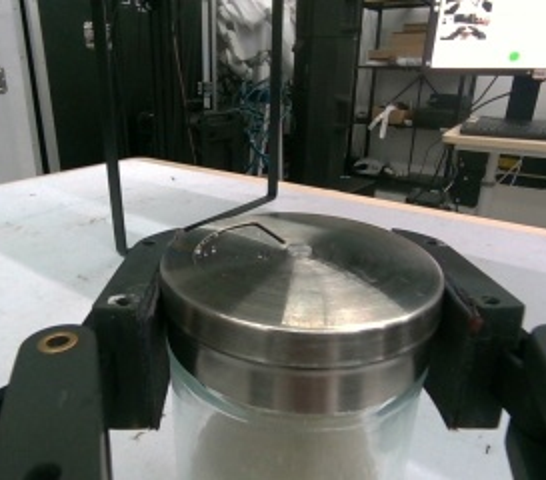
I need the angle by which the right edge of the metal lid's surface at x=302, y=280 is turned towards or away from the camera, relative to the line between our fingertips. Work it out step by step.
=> Normal (right, down, forward): [0.04, -0.91, -0.42]
Line between the fingertips: [1.00, 0.01, 0.07]
Result: 0°
